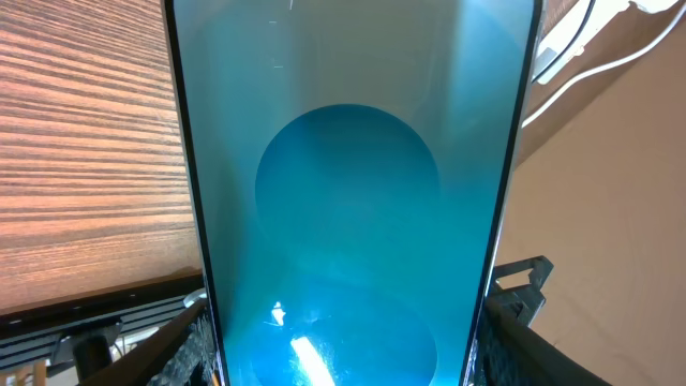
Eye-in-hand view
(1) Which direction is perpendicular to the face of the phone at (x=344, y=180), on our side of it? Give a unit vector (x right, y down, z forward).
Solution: x=0.00, y=0.35, z=-0.94
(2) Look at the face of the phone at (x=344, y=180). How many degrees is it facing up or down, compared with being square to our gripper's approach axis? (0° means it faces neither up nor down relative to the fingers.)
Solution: up by 5°
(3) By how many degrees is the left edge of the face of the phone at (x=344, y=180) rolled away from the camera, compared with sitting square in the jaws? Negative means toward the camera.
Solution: 0
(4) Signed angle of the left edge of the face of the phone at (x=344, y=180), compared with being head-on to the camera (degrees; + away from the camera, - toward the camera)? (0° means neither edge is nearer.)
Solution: 0
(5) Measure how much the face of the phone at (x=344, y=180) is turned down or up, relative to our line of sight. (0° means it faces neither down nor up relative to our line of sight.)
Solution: down by 19°
